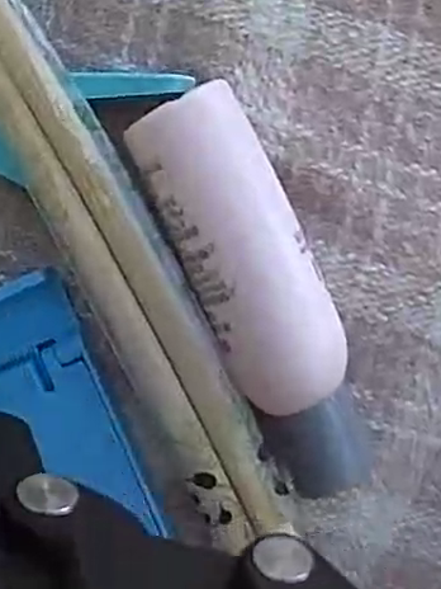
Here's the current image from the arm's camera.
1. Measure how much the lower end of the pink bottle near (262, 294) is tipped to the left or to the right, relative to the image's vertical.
right by 24°
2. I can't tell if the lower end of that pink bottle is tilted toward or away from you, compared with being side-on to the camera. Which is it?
away
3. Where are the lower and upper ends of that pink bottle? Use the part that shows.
(340, 492) and (169, 101)
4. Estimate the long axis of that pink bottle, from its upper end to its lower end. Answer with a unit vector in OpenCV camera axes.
(0.43, 0.88, 0.21)
